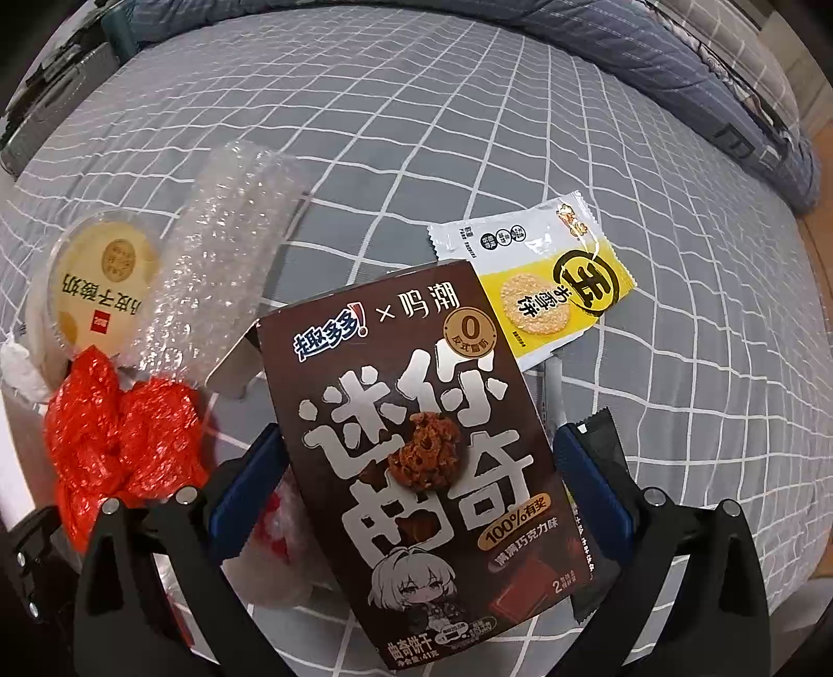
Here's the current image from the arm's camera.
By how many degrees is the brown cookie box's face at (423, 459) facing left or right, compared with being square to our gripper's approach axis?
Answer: Right by 11 degrees
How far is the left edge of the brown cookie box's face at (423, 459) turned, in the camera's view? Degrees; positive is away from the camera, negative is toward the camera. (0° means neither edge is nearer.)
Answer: -10
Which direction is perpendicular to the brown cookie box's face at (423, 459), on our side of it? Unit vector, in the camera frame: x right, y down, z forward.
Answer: [0.15, -0.32, -0.93]
